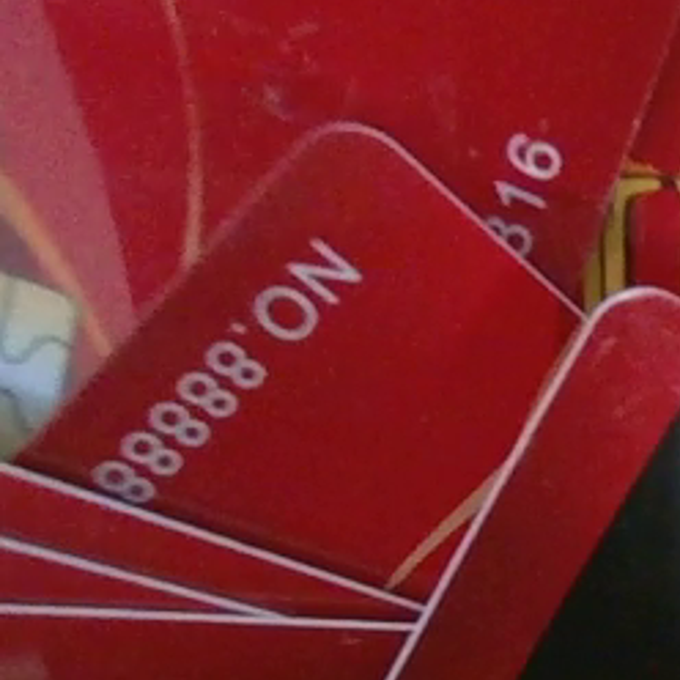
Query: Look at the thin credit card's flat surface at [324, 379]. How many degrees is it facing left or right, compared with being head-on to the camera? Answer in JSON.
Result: {"direction": "left", "degrees": 10}
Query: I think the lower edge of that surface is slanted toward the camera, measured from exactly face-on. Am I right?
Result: no
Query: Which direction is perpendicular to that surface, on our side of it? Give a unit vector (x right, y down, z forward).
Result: (-0.16, 0.15, -0.98)
